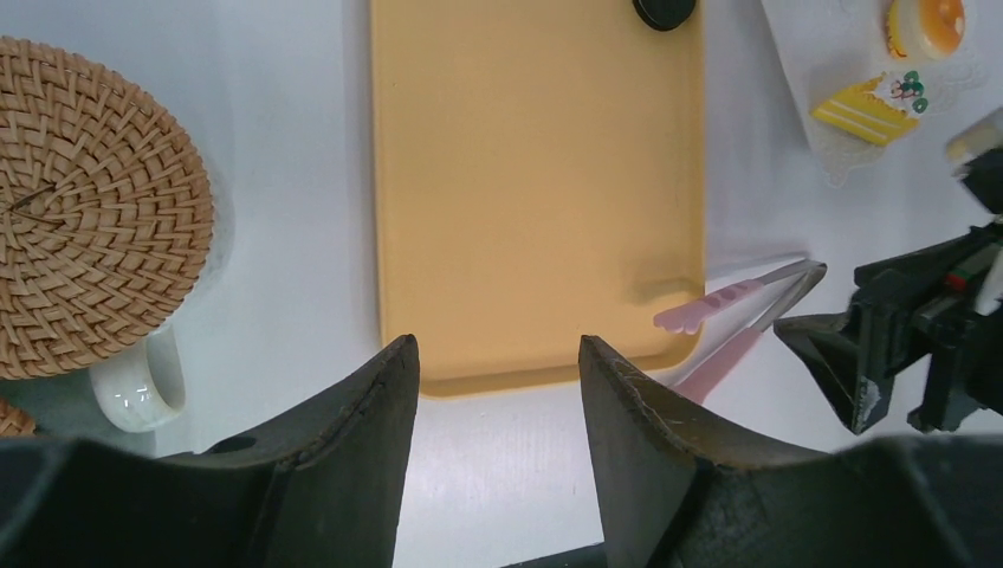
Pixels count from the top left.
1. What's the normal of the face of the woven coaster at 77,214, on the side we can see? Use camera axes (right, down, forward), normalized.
x=0.40, y=0.03, z=-0.92
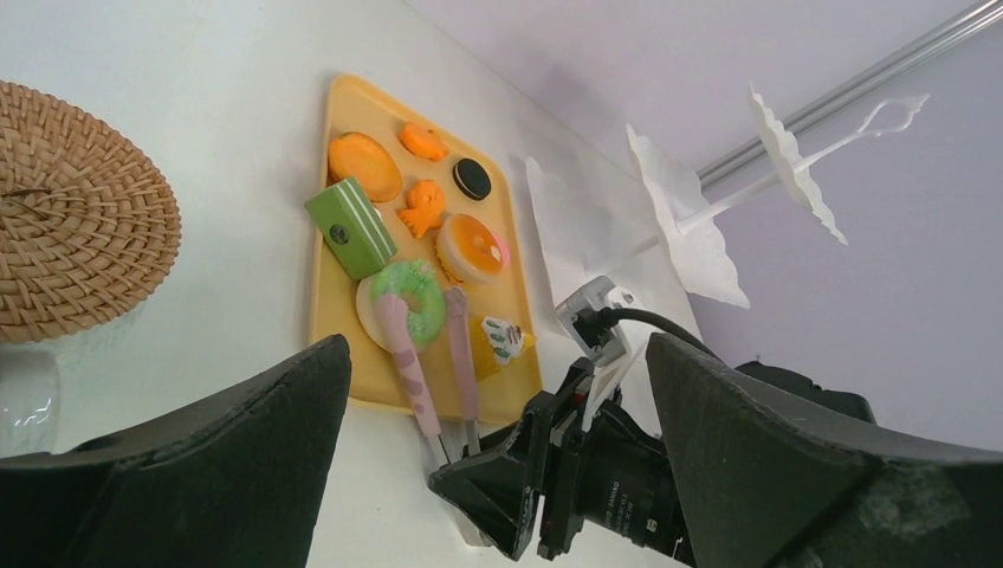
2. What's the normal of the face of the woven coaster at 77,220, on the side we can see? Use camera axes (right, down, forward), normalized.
x=0.70, y=-0.44, z=-0.56
